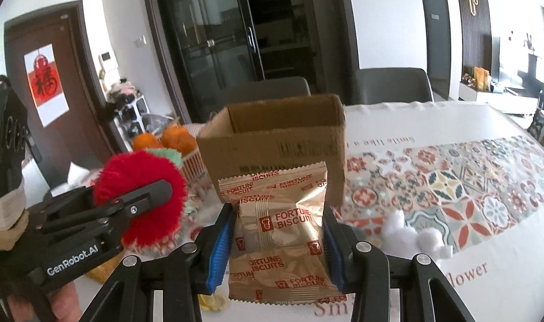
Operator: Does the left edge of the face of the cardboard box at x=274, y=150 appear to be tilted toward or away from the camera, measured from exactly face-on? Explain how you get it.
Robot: Normal (right, down, forward): x=-0.21, y=0.57, z=-0.79
Result: away from the camera
